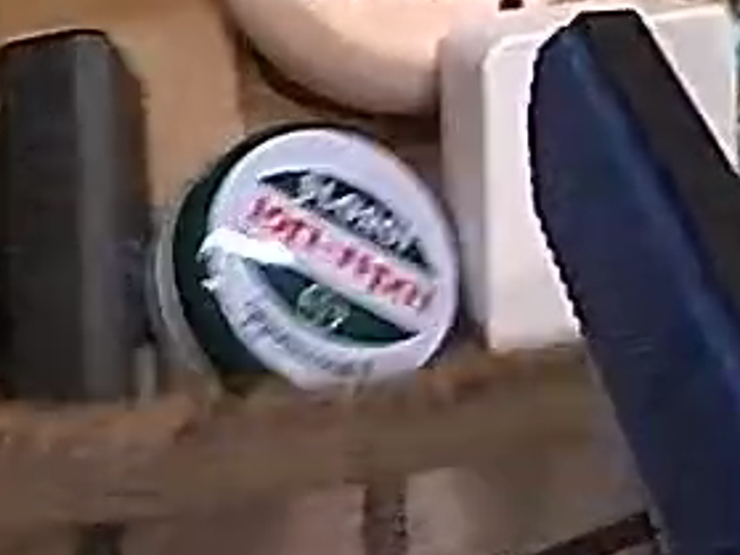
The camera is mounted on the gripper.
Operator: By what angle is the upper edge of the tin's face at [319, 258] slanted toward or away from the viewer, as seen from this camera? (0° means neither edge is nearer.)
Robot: 19 degrees away.
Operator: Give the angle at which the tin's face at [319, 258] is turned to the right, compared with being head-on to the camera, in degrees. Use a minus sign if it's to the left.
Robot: 28
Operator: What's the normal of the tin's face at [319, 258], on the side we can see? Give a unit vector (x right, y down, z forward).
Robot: (0.47, -0.28, -0.84)
